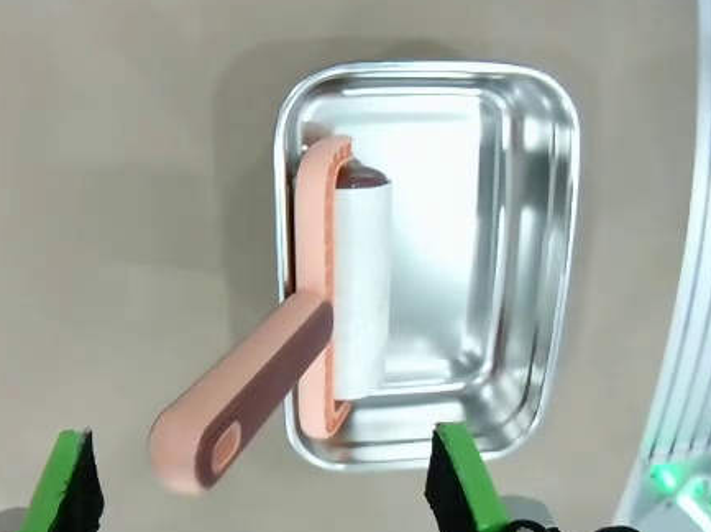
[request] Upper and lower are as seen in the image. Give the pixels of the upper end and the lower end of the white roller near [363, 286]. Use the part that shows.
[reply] [366, 172] and [357, 400]
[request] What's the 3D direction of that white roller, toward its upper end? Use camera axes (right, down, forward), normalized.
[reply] (0.03, -0.96, -0.26)
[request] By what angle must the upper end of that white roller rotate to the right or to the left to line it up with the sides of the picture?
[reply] turn it to the left by 2 degrees
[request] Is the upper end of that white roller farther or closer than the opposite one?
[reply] closer
